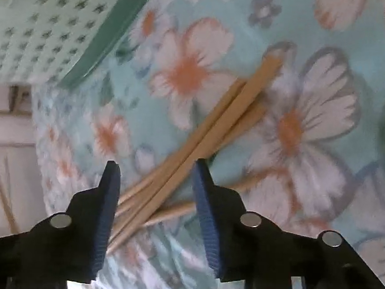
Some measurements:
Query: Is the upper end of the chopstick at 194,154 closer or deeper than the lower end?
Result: closer
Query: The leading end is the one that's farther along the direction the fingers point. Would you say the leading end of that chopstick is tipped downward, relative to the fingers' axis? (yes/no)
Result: yes
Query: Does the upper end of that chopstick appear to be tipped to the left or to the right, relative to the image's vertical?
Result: to the right
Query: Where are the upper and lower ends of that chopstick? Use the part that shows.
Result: 273,52 and 107,250
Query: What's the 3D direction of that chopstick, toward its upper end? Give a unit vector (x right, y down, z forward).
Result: (0.52, -0.65, -0.56)
